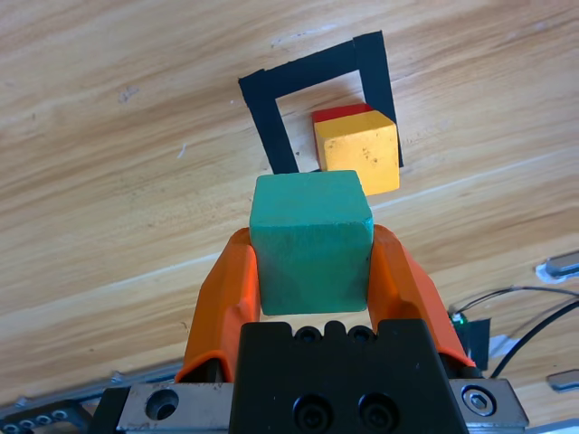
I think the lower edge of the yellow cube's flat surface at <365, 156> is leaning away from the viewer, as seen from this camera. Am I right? yes
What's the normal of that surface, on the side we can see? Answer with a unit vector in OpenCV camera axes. [0.05, 0.48, -0.88]
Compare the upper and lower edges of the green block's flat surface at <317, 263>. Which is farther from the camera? lower
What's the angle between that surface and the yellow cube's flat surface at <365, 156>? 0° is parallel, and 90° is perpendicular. 4°
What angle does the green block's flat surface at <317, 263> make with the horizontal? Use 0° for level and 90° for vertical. 4°
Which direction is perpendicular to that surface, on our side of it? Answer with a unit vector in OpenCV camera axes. [-0.02, 0.49, -0.87]
